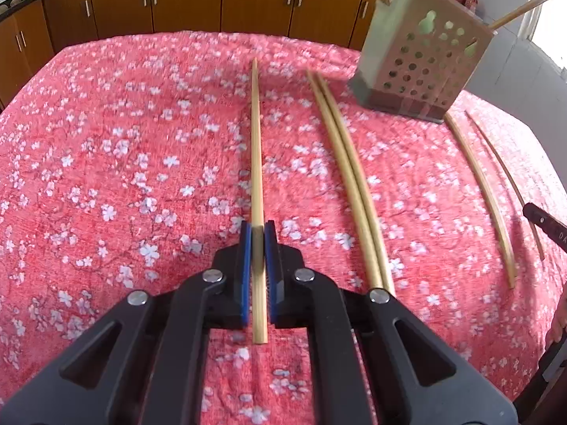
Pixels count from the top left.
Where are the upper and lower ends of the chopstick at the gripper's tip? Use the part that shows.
(254, 58) and (260, 343)
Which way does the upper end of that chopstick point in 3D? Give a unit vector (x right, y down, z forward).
[-0.08, -0.87, 0.49]
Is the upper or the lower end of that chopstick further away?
upper
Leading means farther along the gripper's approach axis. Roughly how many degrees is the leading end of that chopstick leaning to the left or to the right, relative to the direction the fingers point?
1° left
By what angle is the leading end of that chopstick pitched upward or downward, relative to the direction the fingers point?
35° up
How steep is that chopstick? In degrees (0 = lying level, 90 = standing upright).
2°
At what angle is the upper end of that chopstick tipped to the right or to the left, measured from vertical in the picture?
1° left
